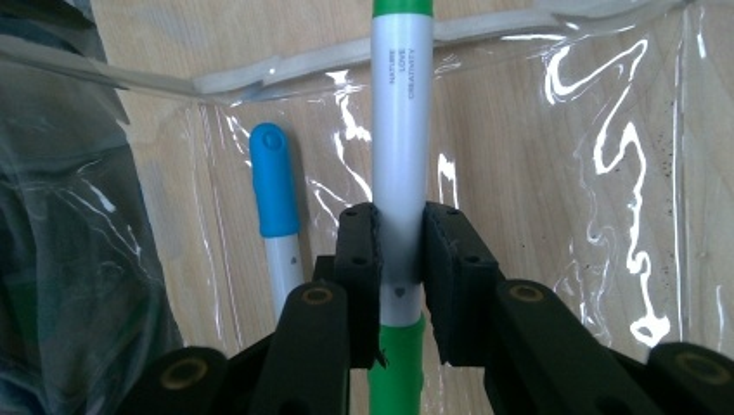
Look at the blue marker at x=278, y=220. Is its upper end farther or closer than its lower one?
closer
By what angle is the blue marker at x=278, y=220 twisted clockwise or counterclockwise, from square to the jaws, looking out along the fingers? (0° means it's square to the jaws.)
counterclockwise by 4°
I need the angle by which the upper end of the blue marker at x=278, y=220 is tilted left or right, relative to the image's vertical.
left by 6°
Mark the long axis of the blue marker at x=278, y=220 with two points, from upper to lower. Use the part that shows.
x=268, y=123 and x=288, y=317
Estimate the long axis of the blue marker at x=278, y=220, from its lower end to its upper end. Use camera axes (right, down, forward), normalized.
x=-0.07, y=-0.99, z=-0.15
